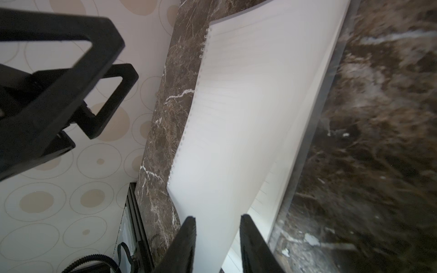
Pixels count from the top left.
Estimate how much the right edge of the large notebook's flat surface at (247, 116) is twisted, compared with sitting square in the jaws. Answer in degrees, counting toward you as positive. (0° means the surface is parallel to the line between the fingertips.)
49
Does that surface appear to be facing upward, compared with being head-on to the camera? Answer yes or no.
yes
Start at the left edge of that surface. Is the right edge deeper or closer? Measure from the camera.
closer
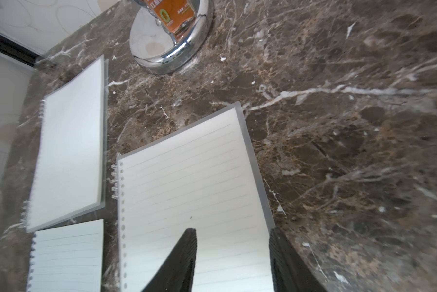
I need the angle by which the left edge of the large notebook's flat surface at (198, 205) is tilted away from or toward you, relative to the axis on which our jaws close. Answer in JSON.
{"direction": "away", "degrees": 21}
